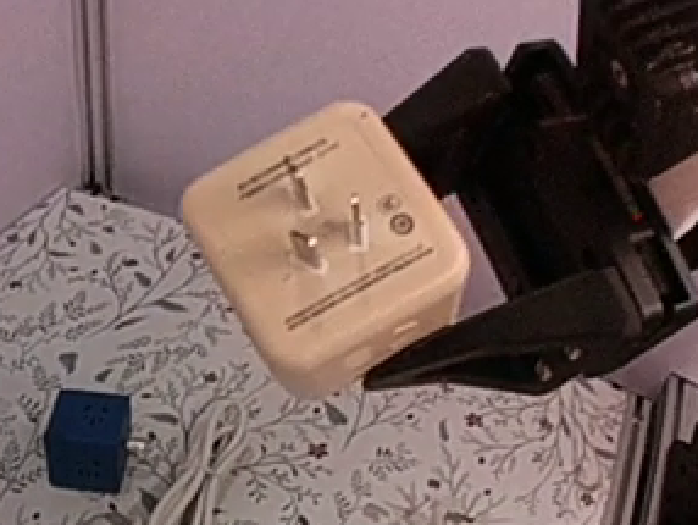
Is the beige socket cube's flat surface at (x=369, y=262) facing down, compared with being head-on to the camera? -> No
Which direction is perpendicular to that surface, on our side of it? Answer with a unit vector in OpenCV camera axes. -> x=-0.02, y=-0.31, z=-0.95
